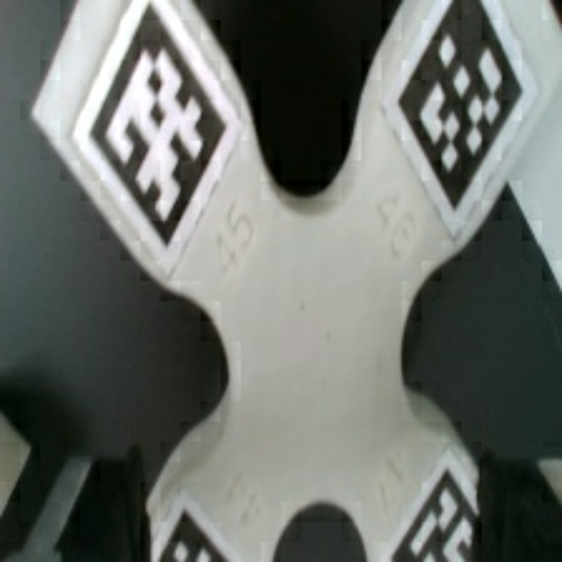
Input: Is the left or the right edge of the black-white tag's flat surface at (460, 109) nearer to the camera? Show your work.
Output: Normal (right, down, forward): [0.07, 0.29, -0.95]
Result: Left
